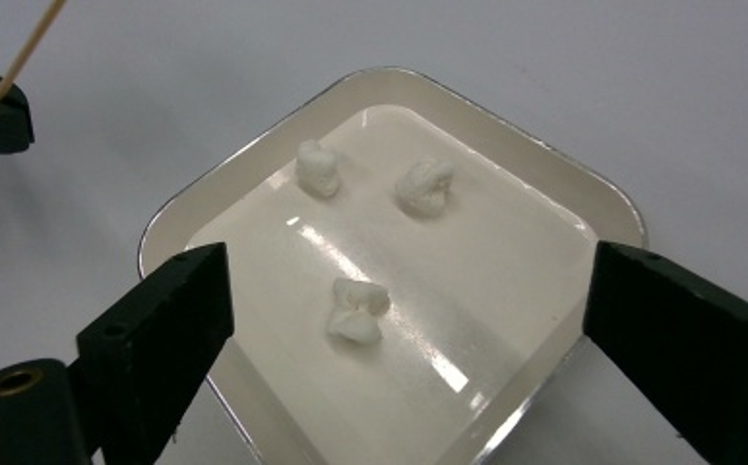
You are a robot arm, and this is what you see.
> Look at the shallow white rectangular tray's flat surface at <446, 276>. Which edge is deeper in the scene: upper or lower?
the upper edge
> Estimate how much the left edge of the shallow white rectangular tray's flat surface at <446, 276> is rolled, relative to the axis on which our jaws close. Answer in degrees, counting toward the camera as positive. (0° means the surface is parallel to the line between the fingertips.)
-9
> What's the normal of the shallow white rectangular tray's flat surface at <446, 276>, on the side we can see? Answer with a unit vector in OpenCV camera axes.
[-0.13, -0.52, -0.84]
